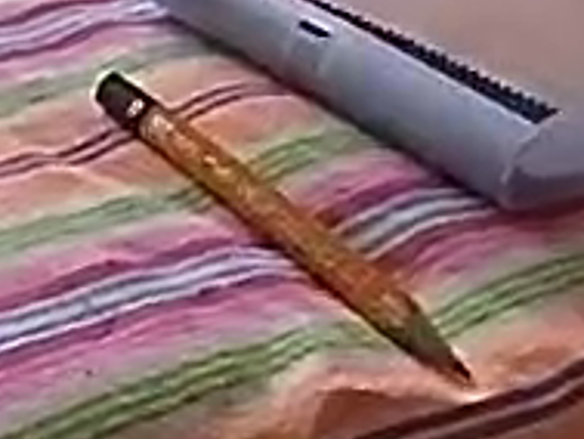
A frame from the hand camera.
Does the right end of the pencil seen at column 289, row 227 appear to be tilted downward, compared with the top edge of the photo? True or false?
true

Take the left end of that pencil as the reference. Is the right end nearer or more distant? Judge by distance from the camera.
nearer

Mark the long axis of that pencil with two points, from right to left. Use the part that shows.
column 472, row 379 and column 98, row 86

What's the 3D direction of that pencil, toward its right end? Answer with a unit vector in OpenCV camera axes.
x=0.62, y=0.42, z=-0.67

